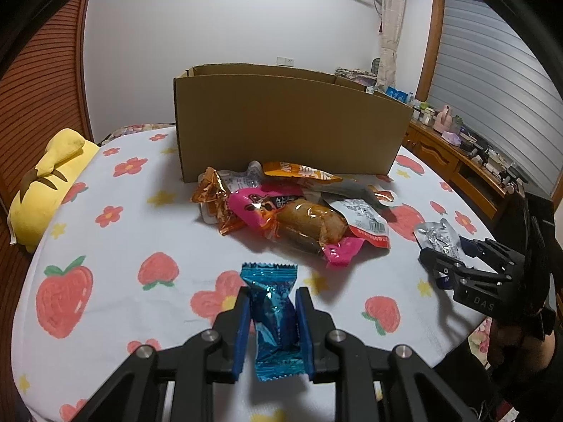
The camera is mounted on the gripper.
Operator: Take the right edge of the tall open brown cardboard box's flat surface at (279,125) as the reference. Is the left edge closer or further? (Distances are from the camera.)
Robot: closer
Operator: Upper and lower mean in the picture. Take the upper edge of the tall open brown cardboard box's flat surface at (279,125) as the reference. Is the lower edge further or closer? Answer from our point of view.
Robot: further
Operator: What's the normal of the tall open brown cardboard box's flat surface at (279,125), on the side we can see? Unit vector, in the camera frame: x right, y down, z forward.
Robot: x=0.28, y=0.69, z=-0.67
